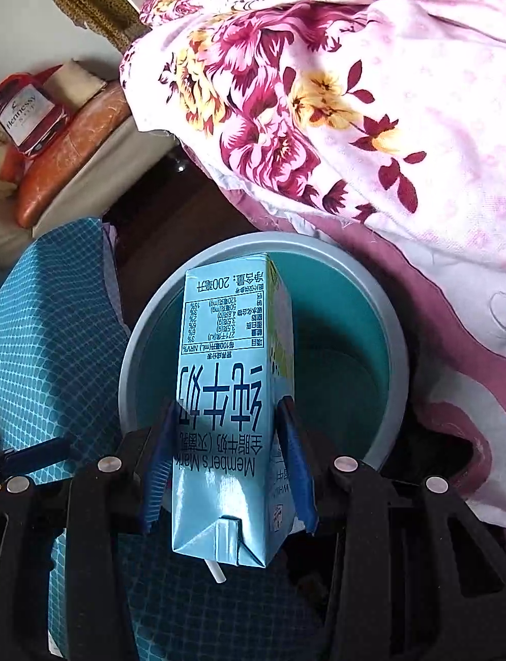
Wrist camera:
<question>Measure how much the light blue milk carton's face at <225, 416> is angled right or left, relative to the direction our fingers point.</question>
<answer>left by 25°</answer>
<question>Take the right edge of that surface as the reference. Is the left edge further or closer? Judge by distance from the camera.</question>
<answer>further</answer>
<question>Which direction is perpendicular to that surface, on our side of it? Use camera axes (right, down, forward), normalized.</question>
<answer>[-0.28, -0.31, -0.91]</answer>
